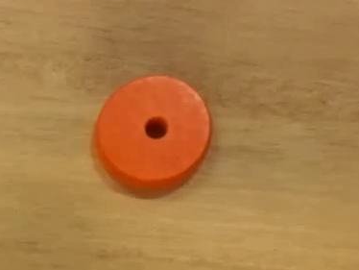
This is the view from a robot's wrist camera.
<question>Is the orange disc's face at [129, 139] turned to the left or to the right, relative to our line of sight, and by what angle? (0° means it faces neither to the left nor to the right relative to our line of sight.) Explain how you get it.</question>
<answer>Normal (right, down, forward): [0.13, -0.27, -0.96]
Result: 4 degrees right</answer>
